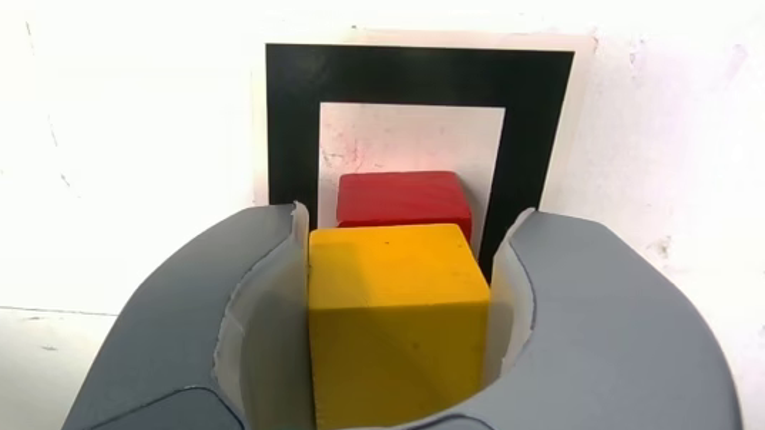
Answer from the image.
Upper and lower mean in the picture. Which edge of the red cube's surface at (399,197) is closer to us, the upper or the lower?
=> The lower edge.
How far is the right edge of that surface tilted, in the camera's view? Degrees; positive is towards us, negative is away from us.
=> -4
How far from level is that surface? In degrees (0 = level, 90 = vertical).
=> 88 deg.
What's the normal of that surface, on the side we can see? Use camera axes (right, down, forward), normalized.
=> x=0.01, y=-0.90, z=-0.44
